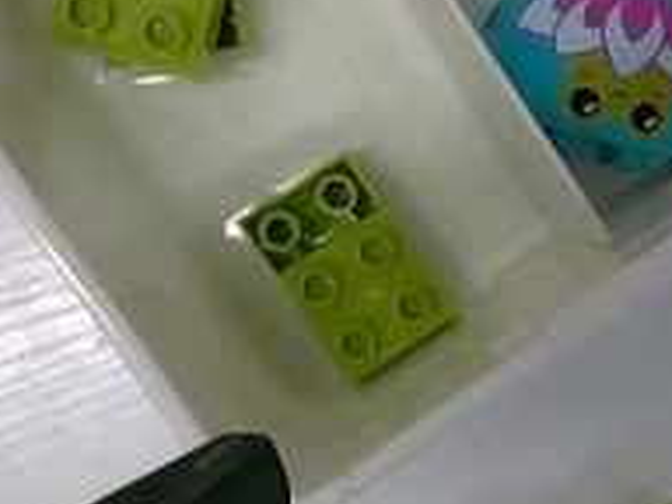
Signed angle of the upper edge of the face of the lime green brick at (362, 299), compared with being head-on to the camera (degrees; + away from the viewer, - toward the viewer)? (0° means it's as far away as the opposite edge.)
-4
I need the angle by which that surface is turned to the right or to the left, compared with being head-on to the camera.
0°
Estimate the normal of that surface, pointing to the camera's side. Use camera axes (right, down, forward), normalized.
[-0.02, 0.03, -1.00]
